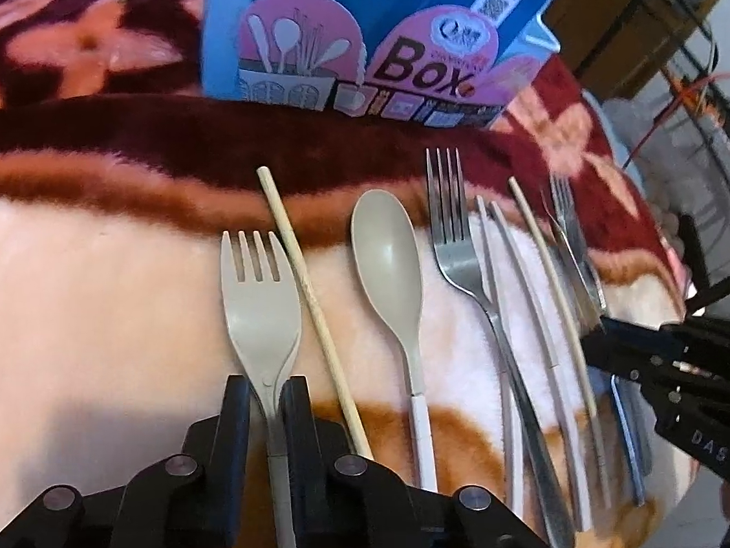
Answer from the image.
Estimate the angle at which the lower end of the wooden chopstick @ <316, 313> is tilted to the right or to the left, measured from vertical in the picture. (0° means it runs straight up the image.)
19 degrees right.

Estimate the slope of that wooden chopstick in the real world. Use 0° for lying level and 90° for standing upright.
1 degree.

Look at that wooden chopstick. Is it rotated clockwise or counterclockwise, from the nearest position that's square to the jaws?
CCW.

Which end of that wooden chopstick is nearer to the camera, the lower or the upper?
Lower.

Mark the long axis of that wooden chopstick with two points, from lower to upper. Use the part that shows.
<366, 460> and <262, 166>

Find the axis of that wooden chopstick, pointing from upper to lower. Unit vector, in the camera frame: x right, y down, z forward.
[0.36, 0.90, -0.23]

